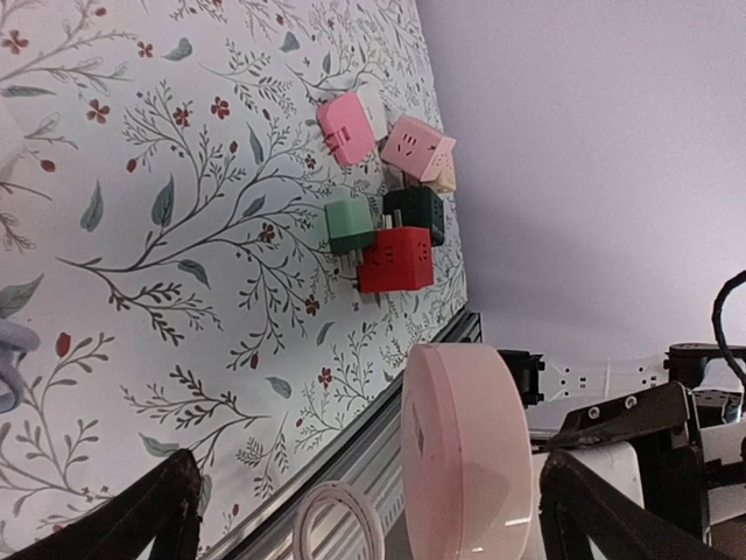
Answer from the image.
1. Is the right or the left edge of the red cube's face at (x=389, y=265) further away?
Left.
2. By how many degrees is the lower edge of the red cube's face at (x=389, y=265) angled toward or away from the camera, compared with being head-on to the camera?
Away by 7°.
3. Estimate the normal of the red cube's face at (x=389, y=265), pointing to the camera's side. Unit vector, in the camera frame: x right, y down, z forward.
[-0.38, 0.14, -0.91]
